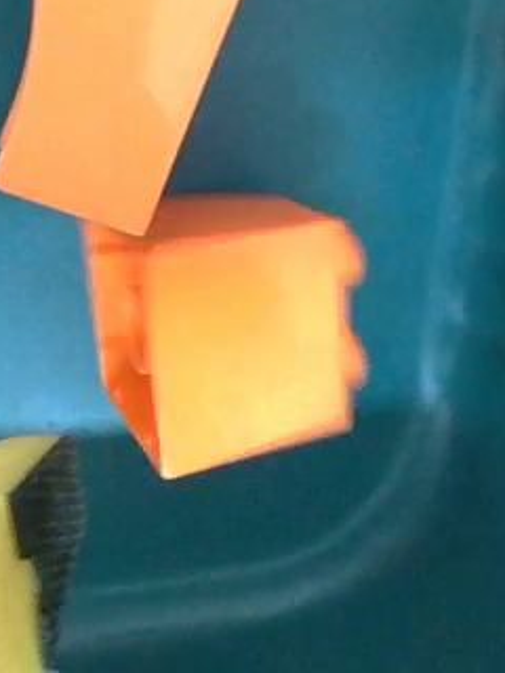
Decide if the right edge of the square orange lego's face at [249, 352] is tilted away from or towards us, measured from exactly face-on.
away

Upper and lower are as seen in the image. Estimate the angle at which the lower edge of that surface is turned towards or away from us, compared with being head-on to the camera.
away by 22°

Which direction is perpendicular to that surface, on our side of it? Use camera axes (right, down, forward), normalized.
x=0.24, y=0.34, z=-0.91

